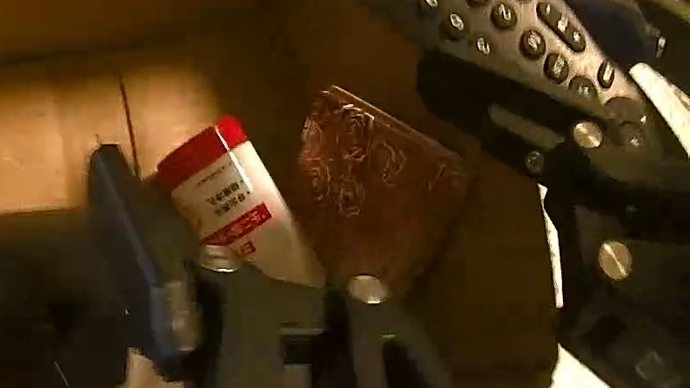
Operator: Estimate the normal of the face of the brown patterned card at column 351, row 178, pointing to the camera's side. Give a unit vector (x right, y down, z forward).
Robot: (-0.46, 0.29, -0.84)
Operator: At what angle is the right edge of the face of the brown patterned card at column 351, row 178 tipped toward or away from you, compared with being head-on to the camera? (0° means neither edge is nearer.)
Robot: 28° toward me
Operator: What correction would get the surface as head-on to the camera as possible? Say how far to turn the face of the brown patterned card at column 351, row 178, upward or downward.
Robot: turn it 18° upward
